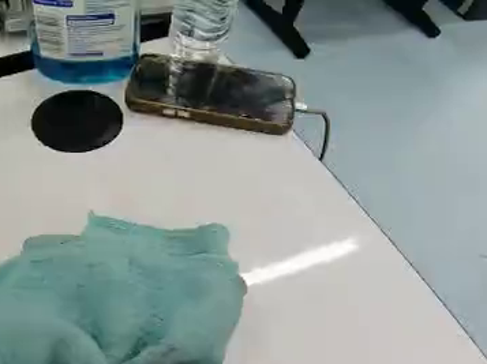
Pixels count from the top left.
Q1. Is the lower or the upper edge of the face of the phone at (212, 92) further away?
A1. upper

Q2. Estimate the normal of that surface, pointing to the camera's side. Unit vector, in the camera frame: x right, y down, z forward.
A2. x=0.31, y=-0.70, z=-0.65

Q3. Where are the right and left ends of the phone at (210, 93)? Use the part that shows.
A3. (297, 111) and (128, 77)

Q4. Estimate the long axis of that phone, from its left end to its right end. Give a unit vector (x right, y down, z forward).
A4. x=0.95, y=0.28, z=0.16

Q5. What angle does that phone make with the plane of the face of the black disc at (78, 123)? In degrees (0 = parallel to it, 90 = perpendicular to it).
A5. 0°

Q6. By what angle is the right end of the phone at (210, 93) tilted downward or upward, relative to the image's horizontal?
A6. down by 11°

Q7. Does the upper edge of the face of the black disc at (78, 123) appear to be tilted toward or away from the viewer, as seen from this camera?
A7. away

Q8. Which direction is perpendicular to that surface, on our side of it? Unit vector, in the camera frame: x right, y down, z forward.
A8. x=0.31, y=-0.71, z=-0.64

